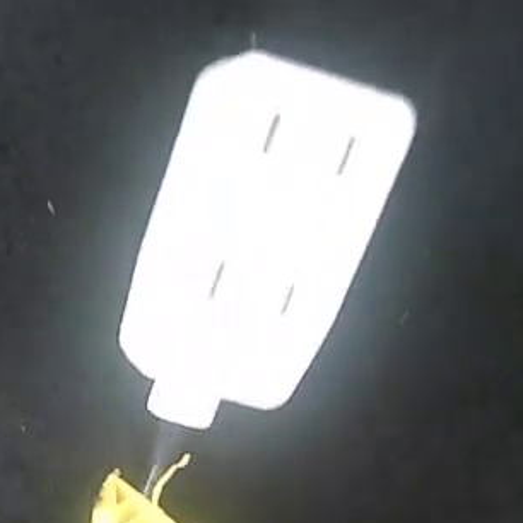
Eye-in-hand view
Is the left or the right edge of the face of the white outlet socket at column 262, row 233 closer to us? The left edge
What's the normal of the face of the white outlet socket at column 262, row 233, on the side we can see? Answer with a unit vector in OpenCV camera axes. x=0.28, y=0.14, z=-0.95
